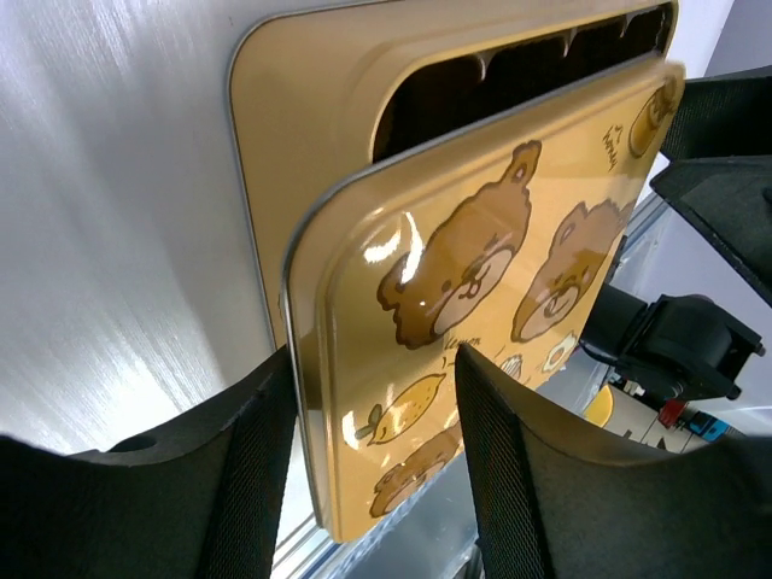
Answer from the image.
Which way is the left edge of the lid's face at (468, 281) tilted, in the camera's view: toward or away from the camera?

Toward.

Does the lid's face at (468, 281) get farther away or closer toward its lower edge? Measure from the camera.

Farther away.

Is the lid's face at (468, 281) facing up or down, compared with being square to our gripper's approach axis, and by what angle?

10° up.

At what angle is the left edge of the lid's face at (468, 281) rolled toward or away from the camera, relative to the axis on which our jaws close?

41° toward.

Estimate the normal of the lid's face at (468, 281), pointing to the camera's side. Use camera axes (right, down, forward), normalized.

x=0.66, y=0.49, z=-0.57

